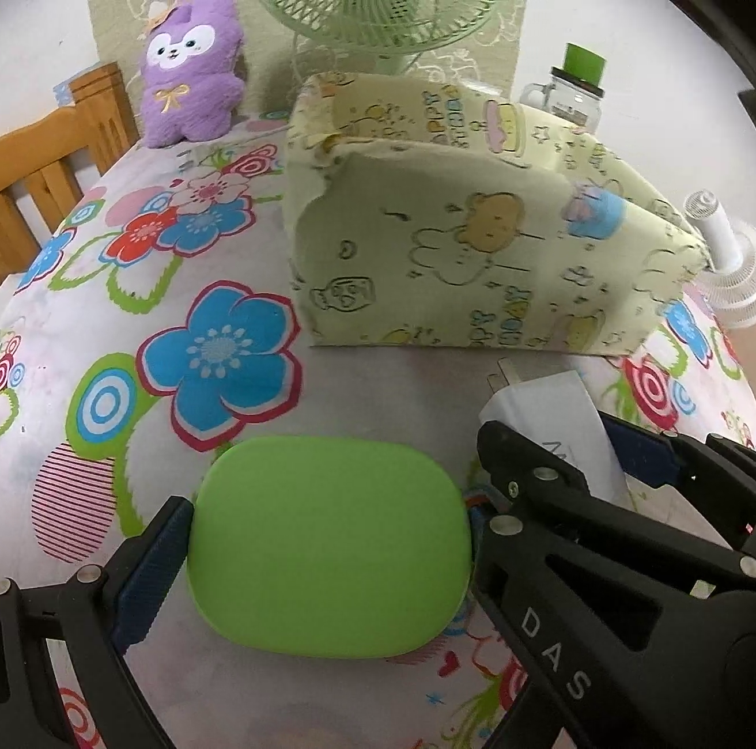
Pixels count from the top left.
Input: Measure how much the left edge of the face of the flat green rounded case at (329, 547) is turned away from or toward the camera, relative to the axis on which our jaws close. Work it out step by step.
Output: Normal (right, down, forward): [0.12, -0.53, -0.84]
Line between the fingertips: [0.99, 0.01, 0.15]
Result: away by 1 degree
